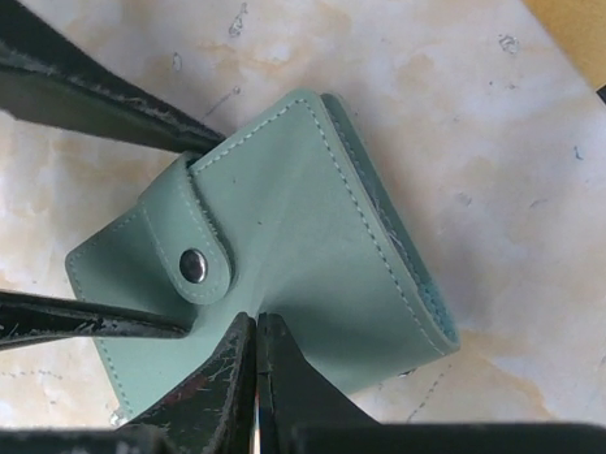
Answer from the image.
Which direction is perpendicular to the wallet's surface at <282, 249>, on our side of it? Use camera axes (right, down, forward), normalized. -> [-0.41, 0.07, -0.91]
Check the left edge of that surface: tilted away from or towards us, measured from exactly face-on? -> Away
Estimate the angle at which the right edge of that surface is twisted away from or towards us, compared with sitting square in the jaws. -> 28° towards
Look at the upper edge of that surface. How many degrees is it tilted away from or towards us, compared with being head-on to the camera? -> 6° towards
